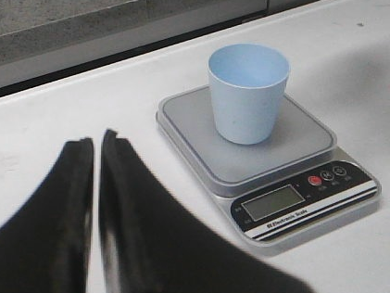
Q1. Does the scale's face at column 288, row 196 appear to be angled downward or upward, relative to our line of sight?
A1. upward

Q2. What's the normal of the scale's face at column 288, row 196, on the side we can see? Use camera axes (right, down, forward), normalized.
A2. [0.06, -0.66, -0.75]

